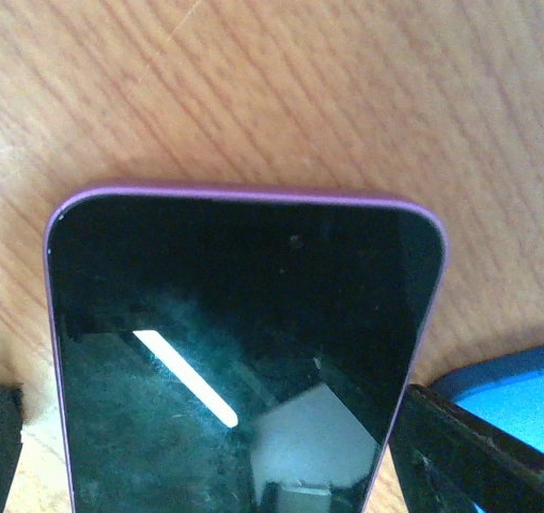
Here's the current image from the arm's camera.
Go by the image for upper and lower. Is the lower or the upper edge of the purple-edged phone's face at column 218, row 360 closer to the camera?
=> upper
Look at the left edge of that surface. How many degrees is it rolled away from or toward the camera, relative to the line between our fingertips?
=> 2 degrees toward
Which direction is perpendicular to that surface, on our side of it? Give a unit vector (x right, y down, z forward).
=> (0.18, 0.39, -0.90)
